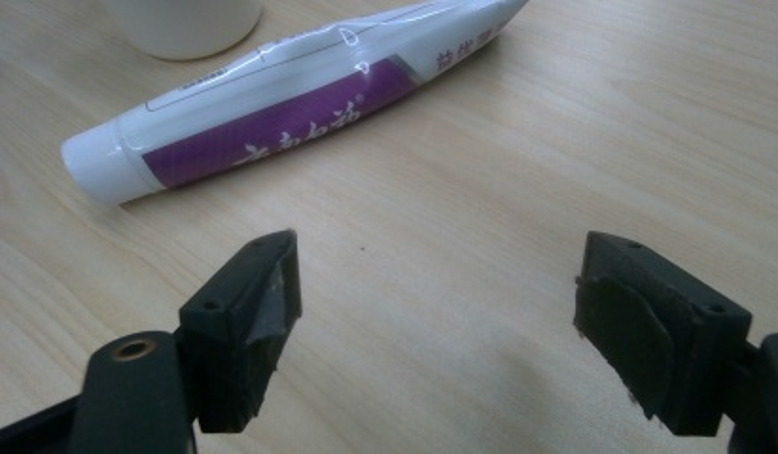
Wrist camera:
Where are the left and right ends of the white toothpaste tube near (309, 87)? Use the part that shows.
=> (76, 180) and (525, 2)
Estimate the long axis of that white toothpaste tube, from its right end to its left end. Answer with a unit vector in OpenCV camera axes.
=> (-0.89, 0.43, -0.16)
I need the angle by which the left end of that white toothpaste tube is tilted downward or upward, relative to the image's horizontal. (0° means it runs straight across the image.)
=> 22 degrees down
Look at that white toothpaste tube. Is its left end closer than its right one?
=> Yes
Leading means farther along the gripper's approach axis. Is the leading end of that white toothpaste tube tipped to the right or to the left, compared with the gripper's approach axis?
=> Right
